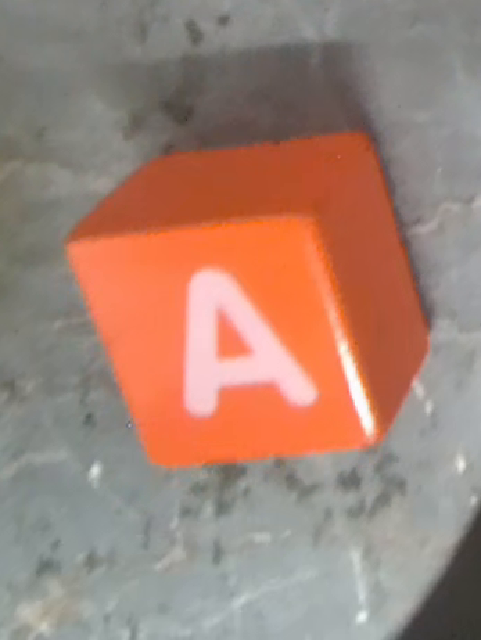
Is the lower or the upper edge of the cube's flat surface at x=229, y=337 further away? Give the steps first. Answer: Normal (right, down, forward): x=-0.47, y=0.60, z=-0.65
Result: the lower edge
